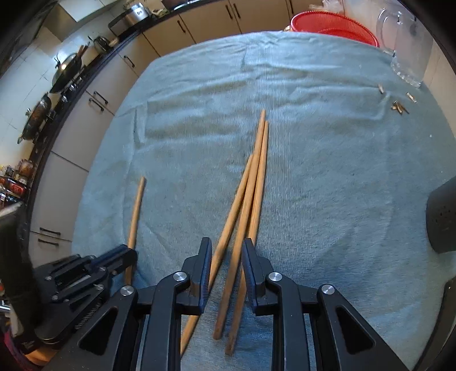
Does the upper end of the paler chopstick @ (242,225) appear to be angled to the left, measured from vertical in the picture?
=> No.
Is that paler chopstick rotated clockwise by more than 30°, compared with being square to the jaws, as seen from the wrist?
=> No.
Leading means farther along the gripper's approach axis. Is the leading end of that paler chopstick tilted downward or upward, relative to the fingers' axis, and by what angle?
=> 62° upward.
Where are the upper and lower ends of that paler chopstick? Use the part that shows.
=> (263,109) and (214,339)
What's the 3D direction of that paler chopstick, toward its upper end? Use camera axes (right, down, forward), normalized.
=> [0.21, -0.93, 0.29]
